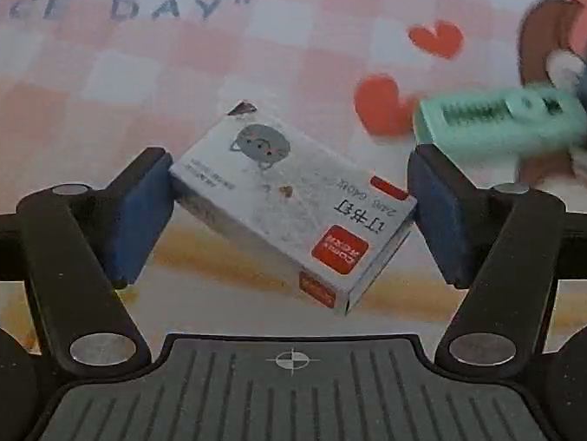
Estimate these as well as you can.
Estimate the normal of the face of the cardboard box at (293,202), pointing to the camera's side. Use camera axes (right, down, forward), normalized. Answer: [-0.02, -0.51, -0.86]
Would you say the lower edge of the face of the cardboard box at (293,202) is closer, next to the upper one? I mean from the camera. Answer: yep
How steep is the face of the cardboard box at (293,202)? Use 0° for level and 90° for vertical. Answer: 5 degrees
